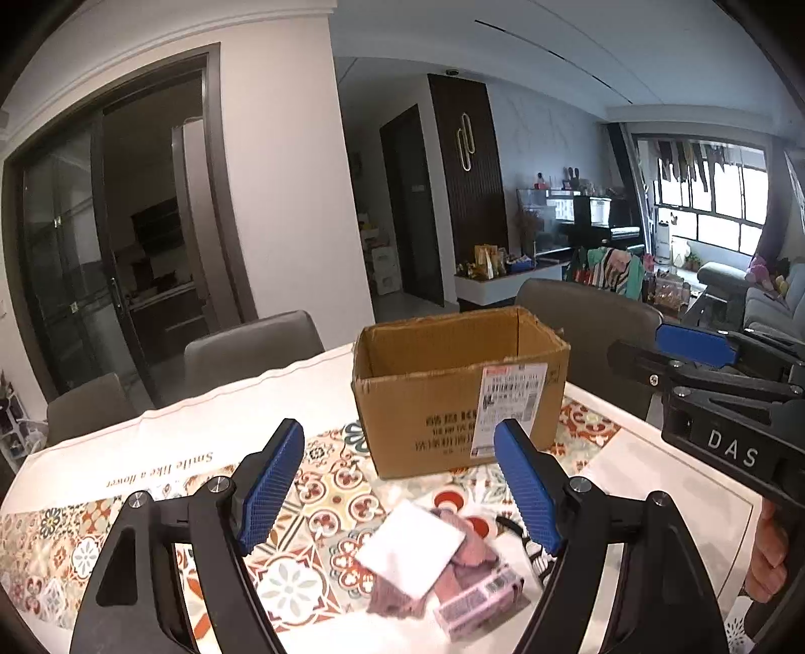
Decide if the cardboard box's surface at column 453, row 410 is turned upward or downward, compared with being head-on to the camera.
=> Down
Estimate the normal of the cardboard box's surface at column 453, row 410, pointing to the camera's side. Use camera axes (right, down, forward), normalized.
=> (0.06, 0.38, -0.92)
